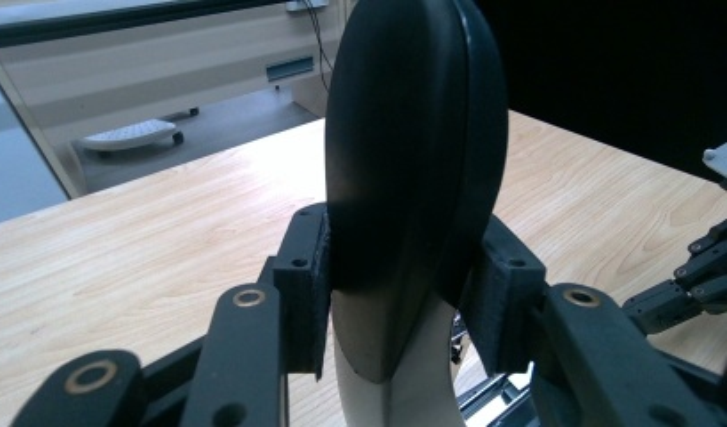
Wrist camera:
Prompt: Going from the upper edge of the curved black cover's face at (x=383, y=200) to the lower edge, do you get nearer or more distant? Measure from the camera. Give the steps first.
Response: Normal (right, down, forward): (-0.80, 0.11, -0.59)
Result: more distant

